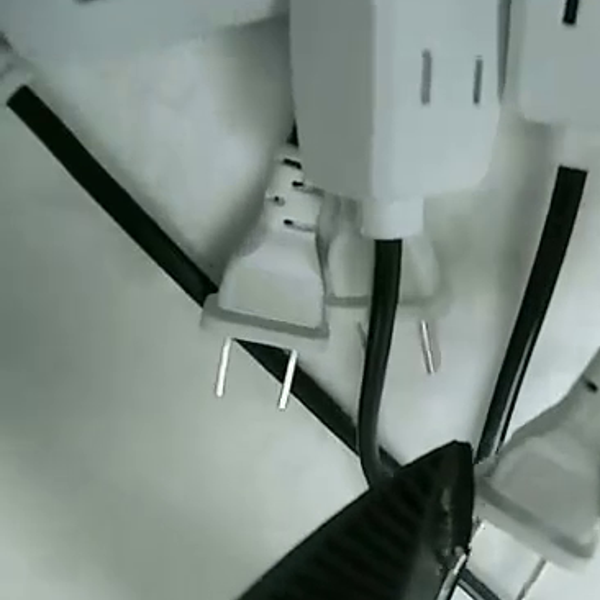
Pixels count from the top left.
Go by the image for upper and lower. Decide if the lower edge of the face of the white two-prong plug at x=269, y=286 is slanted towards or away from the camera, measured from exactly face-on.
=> away from the camera
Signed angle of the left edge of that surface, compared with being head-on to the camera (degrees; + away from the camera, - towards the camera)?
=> 4
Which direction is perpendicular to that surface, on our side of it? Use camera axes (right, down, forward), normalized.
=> x=-0.04, y=0.21, z=-0.98
